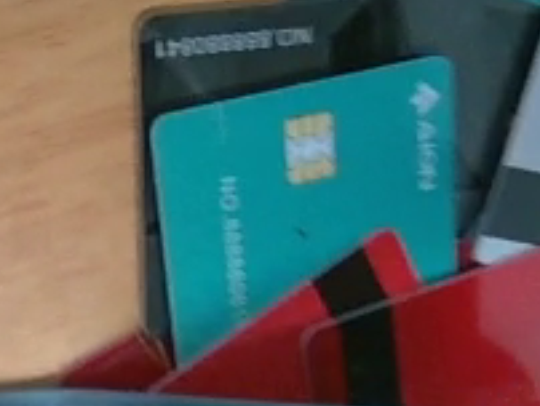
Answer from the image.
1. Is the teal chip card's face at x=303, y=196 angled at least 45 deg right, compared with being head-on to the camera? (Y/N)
N
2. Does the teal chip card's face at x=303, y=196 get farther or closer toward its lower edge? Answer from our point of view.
farther
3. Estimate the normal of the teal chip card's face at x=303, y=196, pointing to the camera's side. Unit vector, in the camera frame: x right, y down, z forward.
(0.47, 0.20, -0.86)
